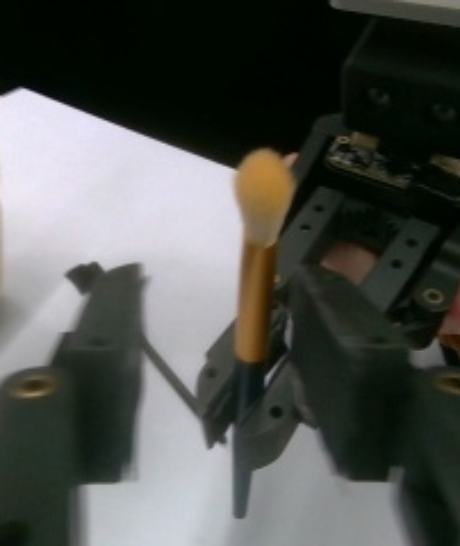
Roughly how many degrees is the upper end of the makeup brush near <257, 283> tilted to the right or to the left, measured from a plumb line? 12° left
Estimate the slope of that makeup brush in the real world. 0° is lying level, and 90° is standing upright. 75°
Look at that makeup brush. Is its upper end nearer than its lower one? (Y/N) Y
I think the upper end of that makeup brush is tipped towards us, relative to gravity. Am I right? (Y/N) Y
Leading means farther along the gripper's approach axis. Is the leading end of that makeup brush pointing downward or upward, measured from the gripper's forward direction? down
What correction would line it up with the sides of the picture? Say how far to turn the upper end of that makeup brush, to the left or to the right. turn it 5° left
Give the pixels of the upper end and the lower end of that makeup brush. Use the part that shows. <268, 149> and <245, 418>
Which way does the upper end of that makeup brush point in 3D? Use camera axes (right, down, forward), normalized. [0.02, -0.72, -0.70]
